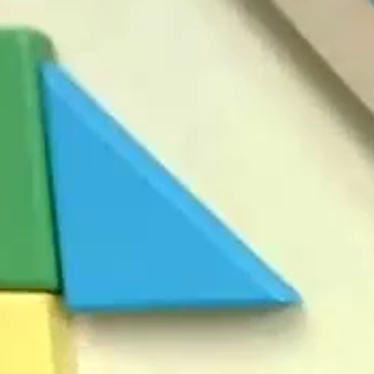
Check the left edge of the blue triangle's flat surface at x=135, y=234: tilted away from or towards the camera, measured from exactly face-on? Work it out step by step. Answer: Normal (right, down, forward): x=-0.27, y=-0.02, z=-0.96
Result: away
